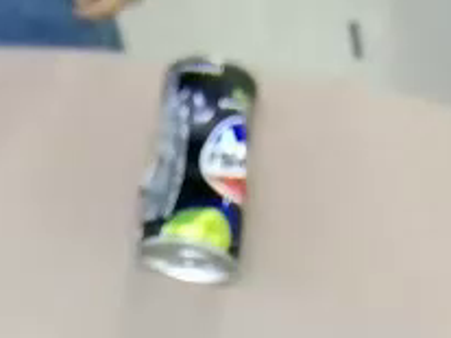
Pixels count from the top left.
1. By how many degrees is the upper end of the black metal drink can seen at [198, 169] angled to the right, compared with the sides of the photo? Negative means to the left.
6
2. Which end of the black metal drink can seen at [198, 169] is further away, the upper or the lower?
upper
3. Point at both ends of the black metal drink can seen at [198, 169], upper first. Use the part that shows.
[208, 58] and [186, 281]
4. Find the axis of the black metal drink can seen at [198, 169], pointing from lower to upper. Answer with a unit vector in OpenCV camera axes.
x=0.10, y=-0.91, z=0.41
